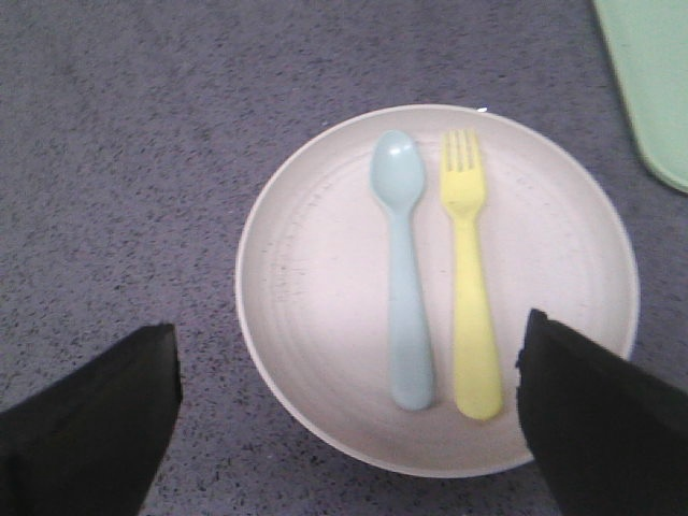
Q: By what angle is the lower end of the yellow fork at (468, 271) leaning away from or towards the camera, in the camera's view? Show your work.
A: Ends: lower (481, 419); upper (457, 130)
Axis, upper to lower (right, down, forward): (-0.03, 0.91, -0.41)
Result: 24 degrees towards
